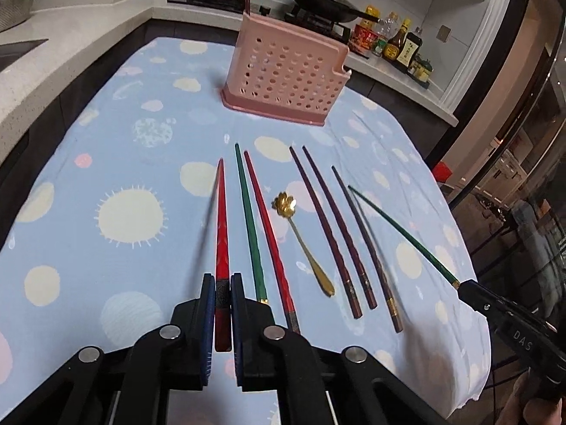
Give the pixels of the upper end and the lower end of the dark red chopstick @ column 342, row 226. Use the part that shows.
column 303, row 146 and column 374, row 308

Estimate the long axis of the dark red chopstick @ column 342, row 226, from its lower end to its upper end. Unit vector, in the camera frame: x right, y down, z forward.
x=-0.28, y=-0.80, z=0.53

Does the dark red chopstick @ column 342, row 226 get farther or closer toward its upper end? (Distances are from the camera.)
farther

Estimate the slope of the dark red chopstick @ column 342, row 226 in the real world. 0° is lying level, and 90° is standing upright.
1 degree

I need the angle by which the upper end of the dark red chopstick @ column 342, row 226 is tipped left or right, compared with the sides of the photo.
left by 24 degrees

